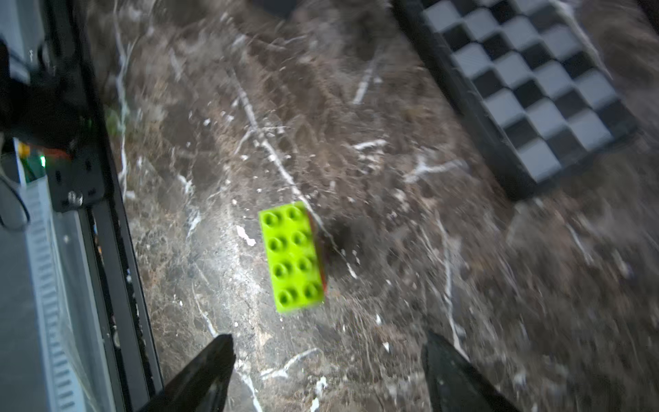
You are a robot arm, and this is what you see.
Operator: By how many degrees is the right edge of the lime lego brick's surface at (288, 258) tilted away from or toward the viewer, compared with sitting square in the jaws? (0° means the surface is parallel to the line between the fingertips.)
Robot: 2 degrees away from the viewer
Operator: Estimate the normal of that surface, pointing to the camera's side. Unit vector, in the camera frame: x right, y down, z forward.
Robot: (0.04, -0.18, -0.98)
